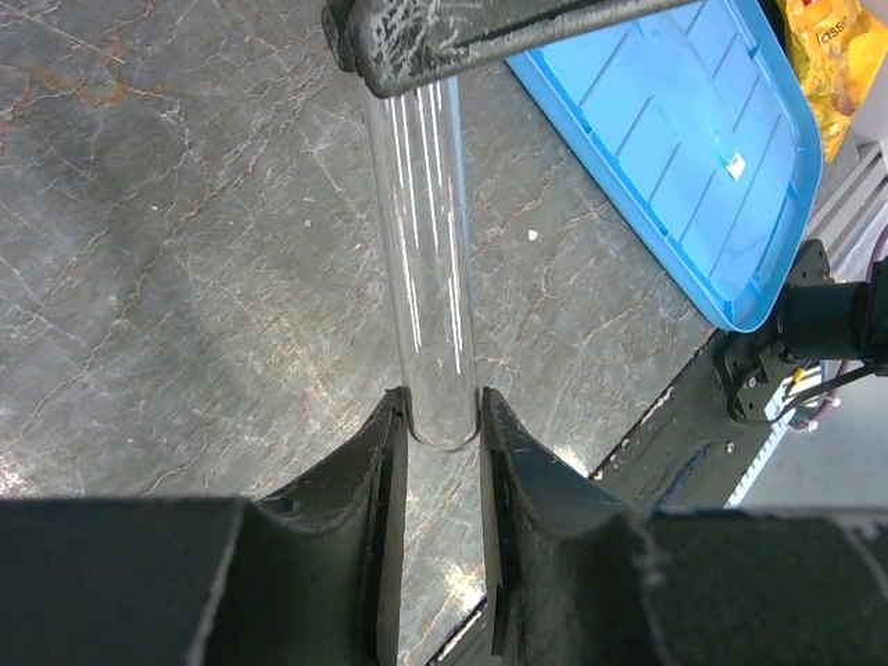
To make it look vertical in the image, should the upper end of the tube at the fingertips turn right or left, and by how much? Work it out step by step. Ends: upper [411, 81]; lower [446, 451]
Result: Turn it 5° right
